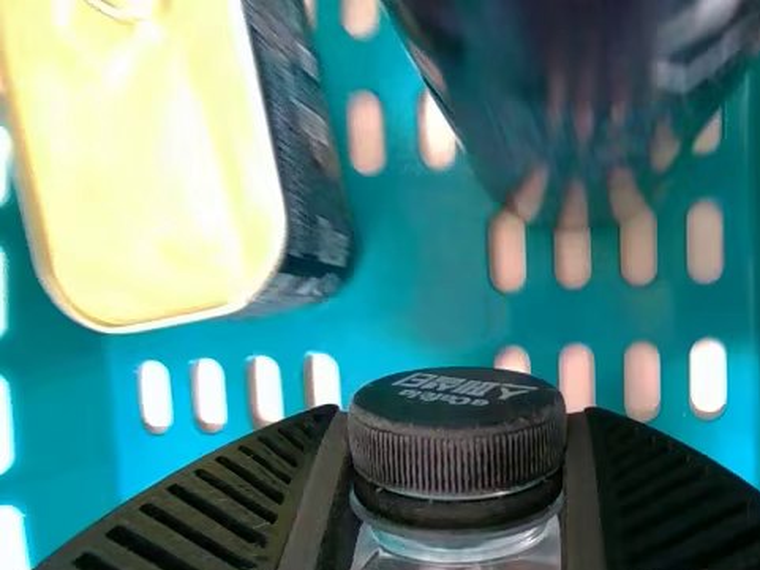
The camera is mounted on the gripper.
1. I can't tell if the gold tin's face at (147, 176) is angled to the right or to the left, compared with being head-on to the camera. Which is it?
Left
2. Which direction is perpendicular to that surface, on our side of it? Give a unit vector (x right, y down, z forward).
[-0.27, -0.06, -0.96]
